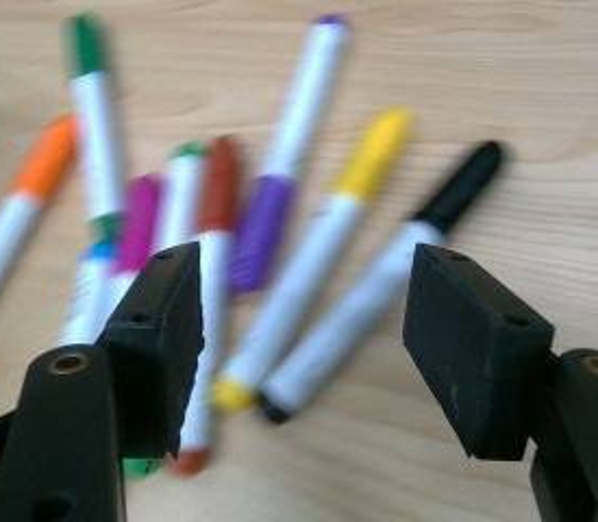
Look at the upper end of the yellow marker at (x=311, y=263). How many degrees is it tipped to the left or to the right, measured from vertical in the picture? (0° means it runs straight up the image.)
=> right by 32 degrees
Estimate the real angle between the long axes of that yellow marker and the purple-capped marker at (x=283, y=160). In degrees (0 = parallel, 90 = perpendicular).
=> 16 degrees
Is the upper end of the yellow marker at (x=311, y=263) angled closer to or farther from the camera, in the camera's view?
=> farther
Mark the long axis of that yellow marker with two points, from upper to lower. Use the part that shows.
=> (x=405, y=110) and (x=220, y=410)
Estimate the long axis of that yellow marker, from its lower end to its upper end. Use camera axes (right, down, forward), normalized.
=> x=0.52, y=-0.83, z=0.20
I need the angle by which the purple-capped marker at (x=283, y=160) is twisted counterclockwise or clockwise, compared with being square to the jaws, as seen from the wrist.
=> CW by 21 degrees
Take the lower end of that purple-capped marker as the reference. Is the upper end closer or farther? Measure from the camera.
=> farther
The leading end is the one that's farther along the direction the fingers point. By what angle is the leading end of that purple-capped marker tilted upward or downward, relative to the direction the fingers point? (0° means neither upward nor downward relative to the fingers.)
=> up by 53 degrees
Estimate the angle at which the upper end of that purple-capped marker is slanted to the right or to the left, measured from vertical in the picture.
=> right by 19 degrees
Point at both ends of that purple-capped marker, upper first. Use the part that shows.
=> (x=333, y=13) and (x=238, y=291)
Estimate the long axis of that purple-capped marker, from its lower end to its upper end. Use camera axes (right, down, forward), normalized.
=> x=0.28, y=-0.90, z=0.33
